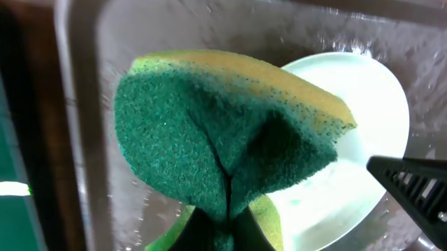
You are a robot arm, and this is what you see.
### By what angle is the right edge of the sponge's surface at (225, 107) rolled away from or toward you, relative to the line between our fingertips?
6 degrees toward

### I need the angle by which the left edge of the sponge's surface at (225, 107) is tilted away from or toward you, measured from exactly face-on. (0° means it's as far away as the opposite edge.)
6 degrees away

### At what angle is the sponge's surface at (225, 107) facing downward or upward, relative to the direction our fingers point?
16 degrees up

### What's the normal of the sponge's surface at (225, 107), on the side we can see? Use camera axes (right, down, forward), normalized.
x=-0.11, y=0.17, z=-0.98

